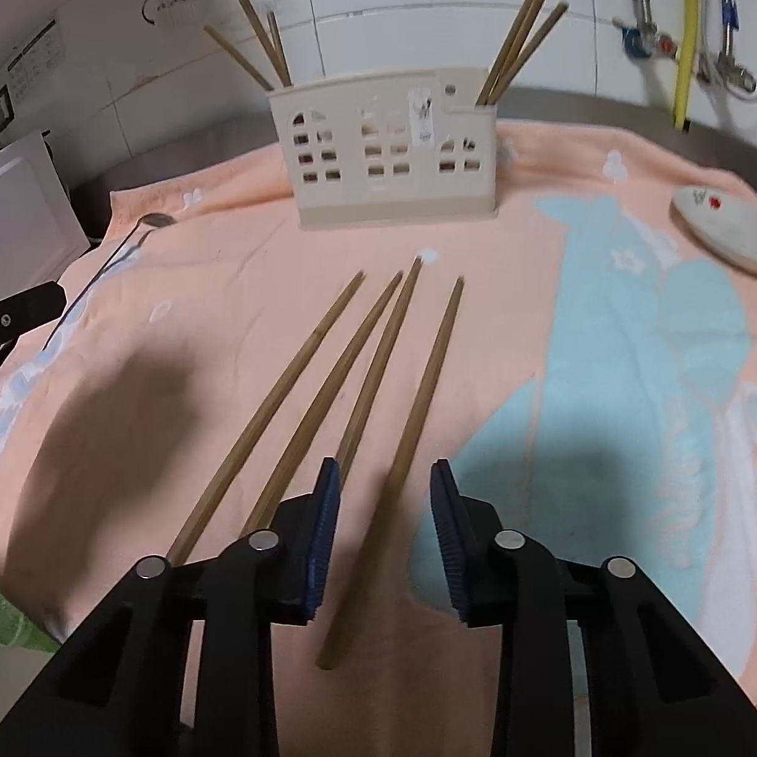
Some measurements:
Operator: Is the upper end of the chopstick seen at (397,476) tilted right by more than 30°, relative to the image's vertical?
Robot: No
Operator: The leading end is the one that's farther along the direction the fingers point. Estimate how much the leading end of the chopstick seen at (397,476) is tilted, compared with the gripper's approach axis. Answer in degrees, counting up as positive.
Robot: 36
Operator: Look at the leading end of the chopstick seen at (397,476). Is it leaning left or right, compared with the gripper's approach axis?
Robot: Right
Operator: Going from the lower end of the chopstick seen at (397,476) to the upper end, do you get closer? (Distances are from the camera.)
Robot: No
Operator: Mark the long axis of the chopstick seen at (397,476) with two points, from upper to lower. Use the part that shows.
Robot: (460,276) and (326,670)
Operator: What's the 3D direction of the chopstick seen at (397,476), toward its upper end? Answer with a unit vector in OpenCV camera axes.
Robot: (0.32, -0.74, 0.60)
